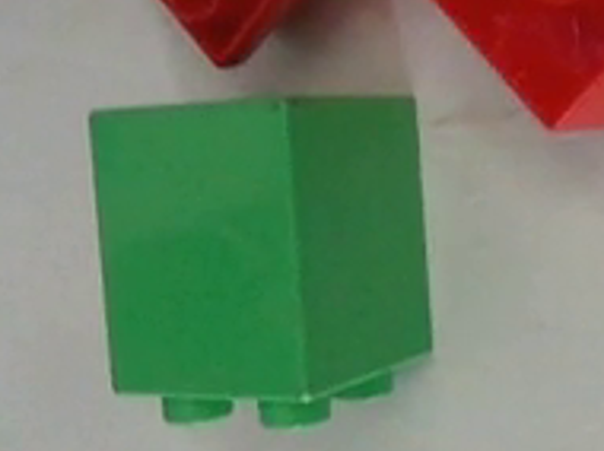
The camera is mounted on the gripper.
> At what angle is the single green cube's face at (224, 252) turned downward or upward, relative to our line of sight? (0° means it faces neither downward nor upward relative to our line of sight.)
8 degrees downward.
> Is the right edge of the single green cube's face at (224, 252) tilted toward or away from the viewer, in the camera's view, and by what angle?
39 degrees toward the viewer.
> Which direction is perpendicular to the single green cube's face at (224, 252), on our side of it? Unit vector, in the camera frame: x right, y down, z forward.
[-0.59, 0.09, -0.81]
